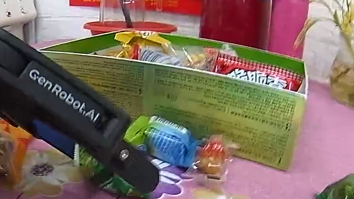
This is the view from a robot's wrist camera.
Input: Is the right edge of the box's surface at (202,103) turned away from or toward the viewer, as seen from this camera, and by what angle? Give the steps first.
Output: Normal (right, down, forward): (-0.35, 0.28, -0.89)
Result: 18° toward
